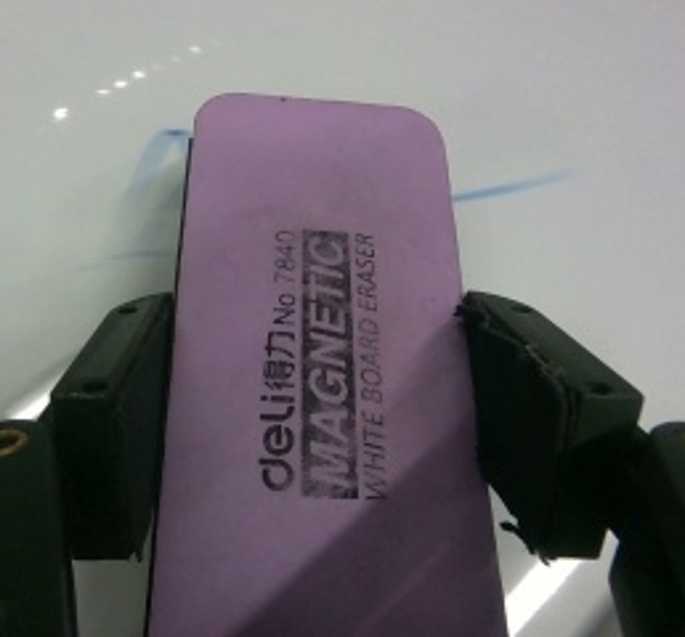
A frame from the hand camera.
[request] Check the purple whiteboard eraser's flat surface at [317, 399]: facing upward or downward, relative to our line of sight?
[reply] up
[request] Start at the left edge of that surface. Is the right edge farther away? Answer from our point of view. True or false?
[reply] true
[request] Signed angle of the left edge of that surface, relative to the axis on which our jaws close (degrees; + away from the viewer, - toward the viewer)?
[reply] -5
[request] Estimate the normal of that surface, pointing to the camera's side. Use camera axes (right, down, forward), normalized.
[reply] (0.21, -0.37, -0.90)
